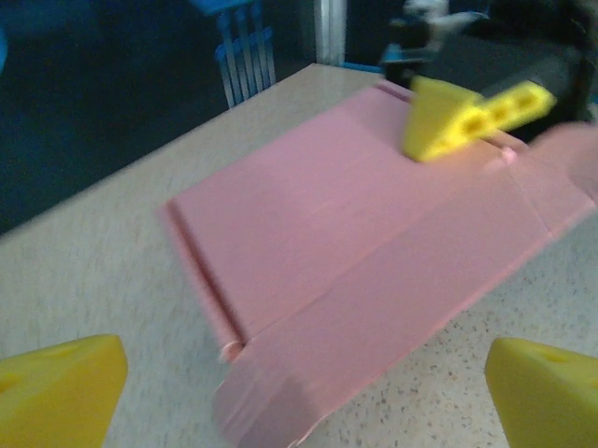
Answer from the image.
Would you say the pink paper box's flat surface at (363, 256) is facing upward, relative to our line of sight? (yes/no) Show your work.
Normal (right, down, forward): (-0.25, -0.63, -0.73)
Result: yes
